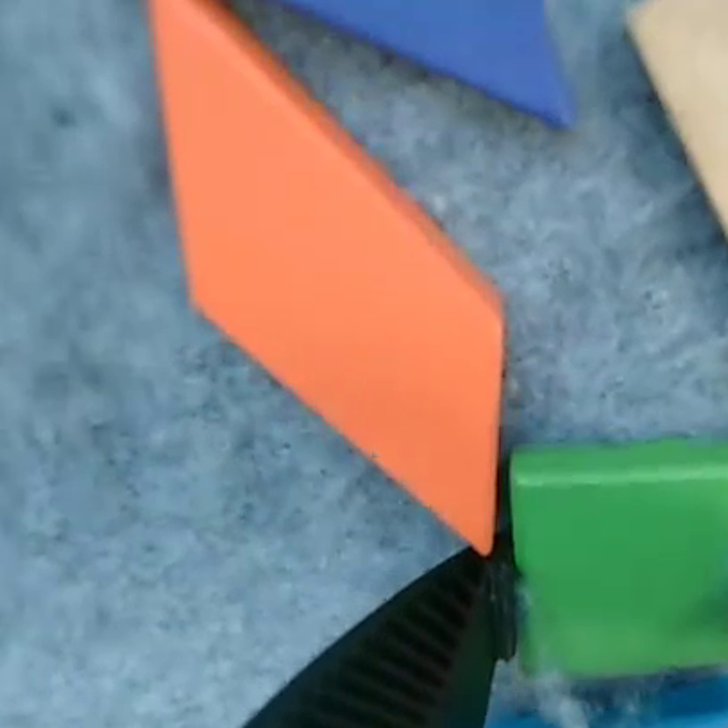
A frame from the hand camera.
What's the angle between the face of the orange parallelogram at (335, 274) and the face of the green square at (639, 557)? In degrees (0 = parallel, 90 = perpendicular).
2°

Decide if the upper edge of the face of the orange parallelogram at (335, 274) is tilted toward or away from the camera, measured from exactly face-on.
toward

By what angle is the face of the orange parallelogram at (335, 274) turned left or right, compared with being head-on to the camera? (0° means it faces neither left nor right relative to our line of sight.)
left by 15°

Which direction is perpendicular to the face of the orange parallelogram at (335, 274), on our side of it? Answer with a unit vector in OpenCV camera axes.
x=-0.22, y=0.43, z=-0.88

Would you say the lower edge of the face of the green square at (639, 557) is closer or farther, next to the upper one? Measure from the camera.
farther

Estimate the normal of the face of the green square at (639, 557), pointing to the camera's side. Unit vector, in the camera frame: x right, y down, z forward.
x=-0.19, y=0.44, z=-0.88

